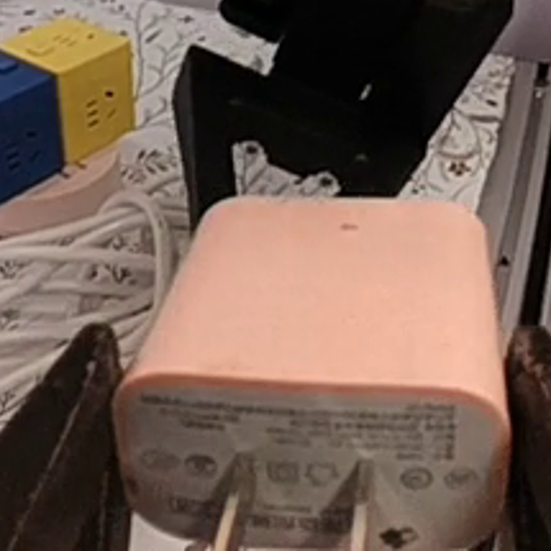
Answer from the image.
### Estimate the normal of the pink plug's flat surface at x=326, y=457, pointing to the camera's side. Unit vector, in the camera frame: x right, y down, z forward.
(-0.13, 0.44, -0.89)

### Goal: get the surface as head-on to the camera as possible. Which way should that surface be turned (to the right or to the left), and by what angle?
turn it 5 degrees right

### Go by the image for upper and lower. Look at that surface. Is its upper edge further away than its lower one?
no

